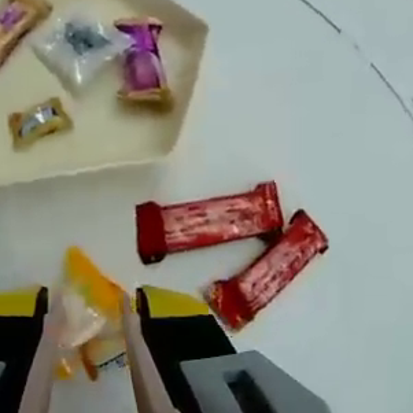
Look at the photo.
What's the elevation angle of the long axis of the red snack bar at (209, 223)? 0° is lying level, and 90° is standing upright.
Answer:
1 degree
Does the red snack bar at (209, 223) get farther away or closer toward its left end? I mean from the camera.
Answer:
closer
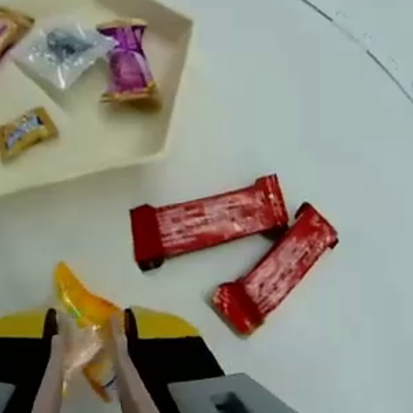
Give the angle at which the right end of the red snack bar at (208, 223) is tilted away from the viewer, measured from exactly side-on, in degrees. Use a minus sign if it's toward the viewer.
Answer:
17
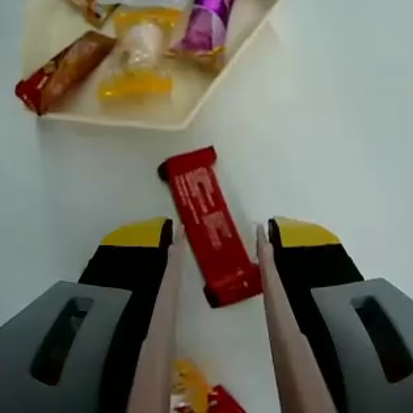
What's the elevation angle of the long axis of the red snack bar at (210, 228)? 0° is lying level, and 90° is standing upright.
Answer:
1 degree
